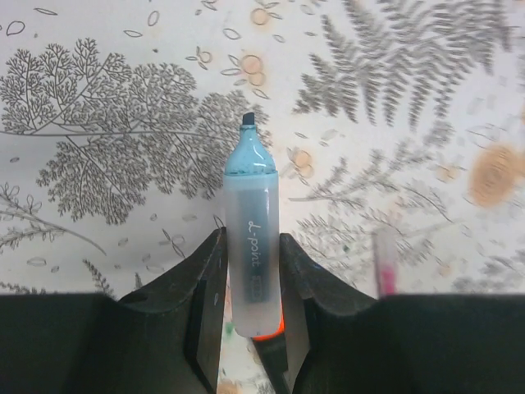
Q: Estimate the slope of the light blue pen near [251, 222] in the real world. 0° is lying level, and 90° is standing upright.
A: 2°
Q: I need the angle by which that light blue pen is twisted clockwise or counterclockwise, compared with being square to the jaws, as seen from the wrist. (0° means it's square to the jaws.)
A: 3° CCW
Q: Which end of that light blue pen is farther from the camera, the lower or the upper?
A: lower
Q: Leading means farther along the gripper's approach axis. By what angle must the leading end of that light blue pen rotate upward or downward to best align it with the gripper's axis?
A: turn it 56° down
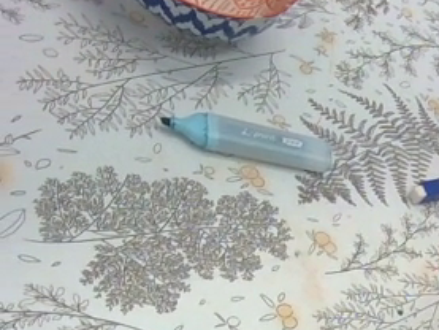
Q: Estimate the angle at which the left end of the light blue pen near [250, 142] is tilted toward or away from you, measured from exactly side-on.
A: 12° toward
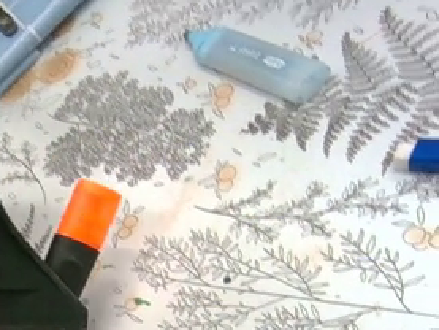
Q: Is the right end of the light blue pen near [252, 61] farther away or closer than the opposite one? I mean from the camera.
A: closer
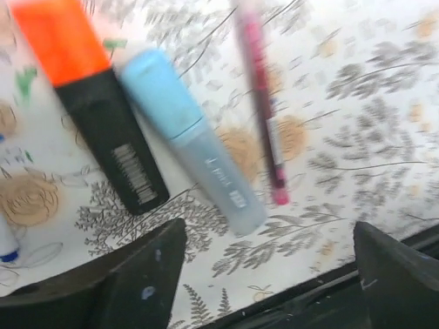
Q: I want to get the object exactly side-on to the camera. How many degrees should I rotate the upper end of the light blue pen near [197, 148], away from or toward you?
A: turn it 24° away from me
